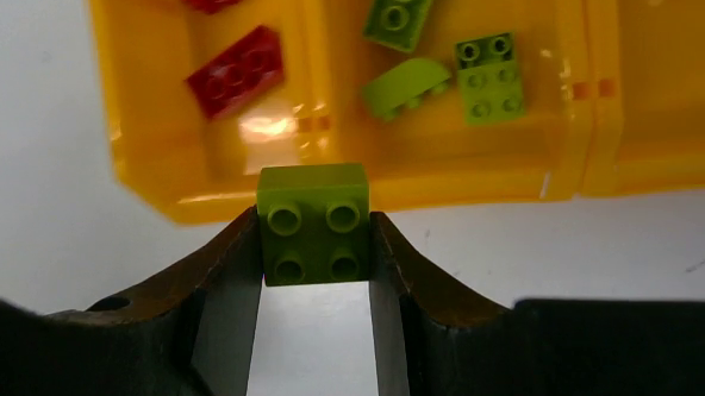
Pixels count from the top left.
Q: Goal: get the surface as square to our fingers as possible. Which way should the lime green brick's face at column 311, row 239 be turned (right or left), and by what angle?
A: Turn it 4° left
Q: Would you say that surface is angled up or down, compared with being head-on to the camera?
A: Down
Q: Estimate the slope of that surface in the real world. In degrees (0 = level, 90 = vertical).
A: 20°
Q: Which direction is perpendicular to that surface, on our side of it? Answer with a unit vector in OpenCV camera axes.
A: (0.08, 0.38, -0.92)
